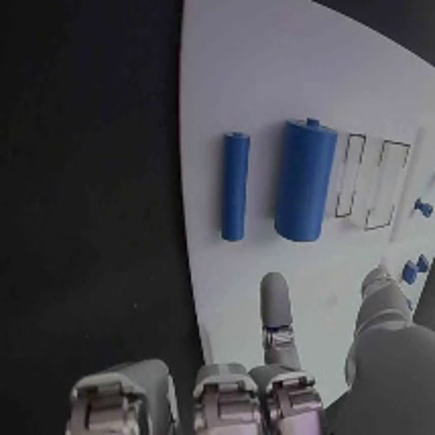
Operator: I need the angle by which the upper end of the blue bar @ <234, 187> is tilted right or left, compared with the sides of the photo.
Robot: right by 3°
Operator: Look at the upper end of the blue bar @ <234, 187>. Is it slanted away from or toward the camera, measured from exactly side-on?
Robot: toward the camera
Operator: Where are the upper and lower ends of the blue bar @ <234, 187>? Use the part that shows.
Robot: <238, 132> and <232, 240>
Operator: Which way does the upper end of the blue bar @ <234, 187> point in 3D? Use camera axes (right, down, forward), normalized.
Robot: x=0.00, y=-0.91, z=-0.42
